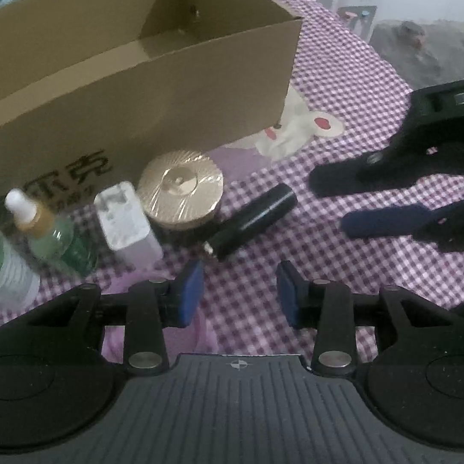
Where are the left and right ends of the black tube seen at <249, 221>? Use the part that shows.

<206, 253> and <292, 189>

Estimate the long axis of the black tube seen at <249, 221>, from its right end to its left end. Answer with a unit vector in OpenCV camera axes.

x=-0.78, y=0.57, z=-0.28

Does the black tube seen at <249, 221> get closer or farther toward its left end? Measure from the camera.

Closer

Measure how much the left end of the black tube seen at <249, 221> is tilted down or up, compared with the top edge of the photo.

36° down

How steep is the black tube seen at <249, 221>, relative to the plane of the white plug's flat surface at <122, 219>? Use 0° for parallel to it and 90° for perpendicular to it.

2°

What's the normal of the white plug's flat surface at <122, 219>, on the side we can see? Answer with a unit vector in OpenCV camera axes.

x=0.02, y=-0.37, z=-0.93

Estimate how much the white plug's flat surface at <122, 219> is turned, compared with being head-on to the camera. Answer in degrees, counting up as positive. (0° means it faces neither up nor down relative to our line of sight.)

25

